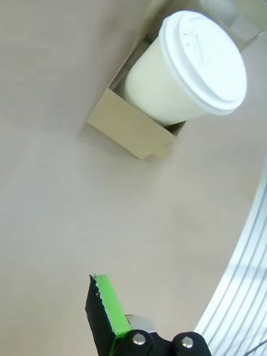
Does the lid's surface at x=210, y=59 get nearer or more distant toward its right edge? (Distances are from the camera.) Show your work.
Normal (right, down, forward): [0.47, -0.12, -0.88]
Result: More distant.

